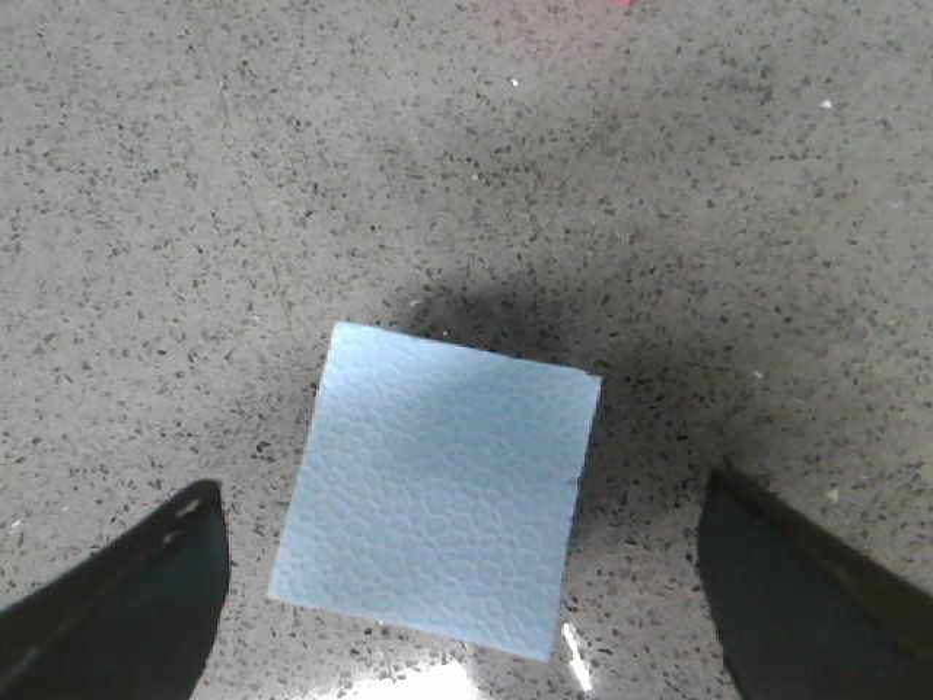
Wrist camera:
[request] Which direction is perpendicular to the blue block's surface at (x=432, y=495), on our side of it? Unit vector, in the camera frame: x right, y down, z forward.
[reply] (-0.04, -0.16, -0.99)
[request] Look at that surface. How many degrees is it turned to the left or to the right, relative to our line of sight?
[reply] 5 deg left
